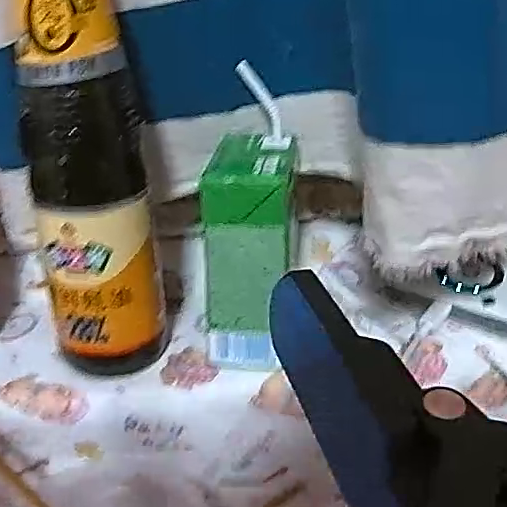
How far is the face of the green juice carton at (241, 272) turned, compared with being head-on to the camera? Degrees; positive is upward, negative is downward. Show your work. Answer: Normal (right, down, forward): (-0.11, 0.47, -0.88)
Result: -30
